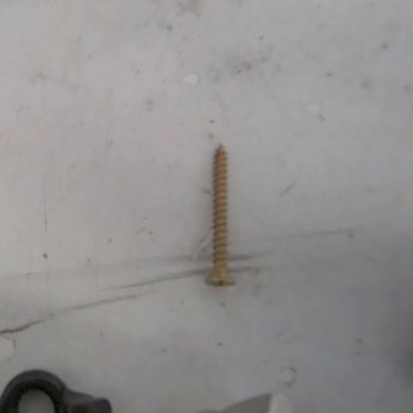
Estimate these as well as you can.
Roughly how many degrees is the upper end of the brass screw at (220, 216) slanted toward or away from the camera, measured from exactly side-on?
Away by 21 degrees
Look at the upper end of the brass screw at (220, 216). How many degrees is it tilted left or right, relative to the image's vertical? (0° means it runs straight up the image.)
0 degrees
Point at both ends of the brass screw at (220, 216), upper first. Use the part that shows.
(220, 144) and (220, 286)
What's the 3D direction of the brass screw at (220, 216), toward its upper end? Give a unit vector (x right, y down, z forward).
(-0.02, -0.93, 0.37)
